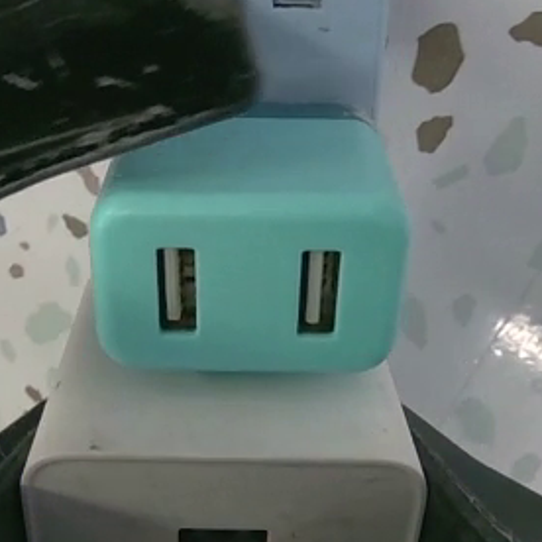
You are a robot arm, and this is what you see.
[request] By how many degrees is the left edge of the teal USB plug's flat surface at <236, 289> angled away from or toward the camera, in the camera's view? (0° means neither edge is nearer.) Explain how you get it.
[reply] Normal (right, down, forward): x=0.00, y=0.40, z=-0.92
Result: 2 deg away
